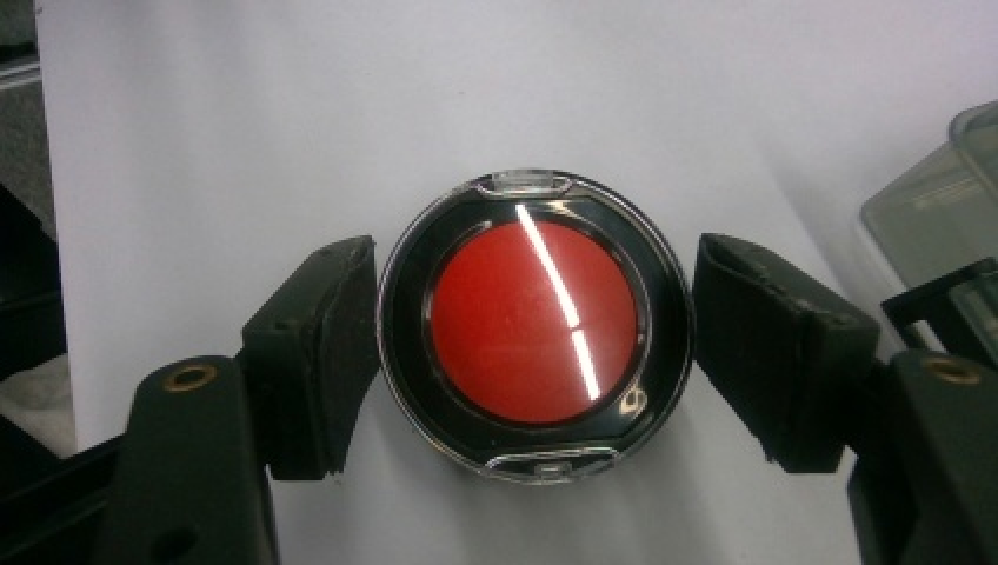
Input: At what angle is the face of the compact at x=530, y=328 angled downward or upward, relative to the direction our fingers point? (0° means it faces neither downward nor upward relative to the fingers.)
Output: 30° up.
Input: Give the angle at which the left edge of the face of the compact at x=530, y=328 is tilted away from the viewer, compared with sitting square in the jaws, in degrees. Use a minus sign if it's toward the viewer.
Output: 1
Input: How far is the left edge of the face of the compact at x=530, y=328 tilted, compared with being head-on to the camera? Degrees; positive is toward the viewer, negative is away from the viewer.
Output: 3
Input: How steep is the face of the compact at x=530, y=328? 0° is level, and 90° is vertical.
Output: 9°.
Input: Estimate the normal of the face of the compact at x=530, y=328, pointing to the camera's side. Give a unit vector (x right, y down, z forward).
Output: [-0.01, -0.21, -0.98]
